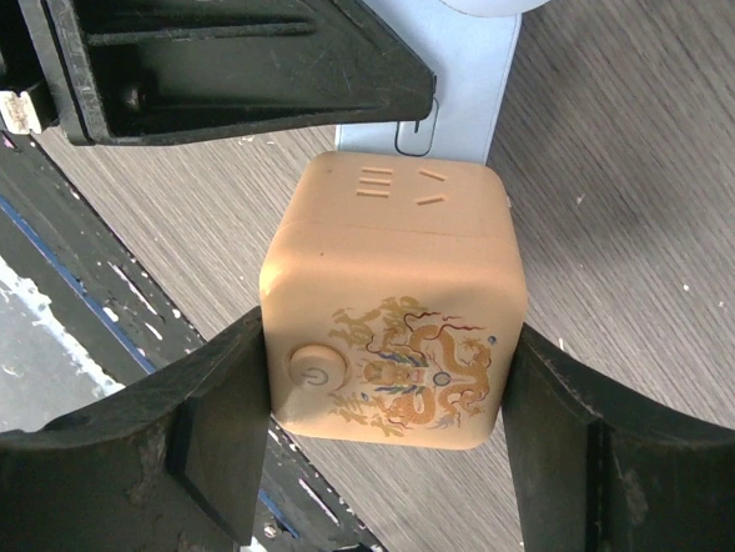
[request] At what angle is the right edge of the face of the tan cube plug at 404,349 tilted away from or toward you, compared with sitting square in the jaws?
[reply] toward by 4°
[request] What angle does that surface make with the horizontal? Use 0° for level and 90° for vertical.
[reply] 19°
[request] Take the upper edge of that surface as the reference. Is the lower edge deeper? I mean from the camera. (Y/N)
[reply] Y
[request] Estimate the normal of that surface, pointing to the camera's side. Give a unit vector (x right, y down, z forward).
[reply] (-0.12, 0.53, -0.84)
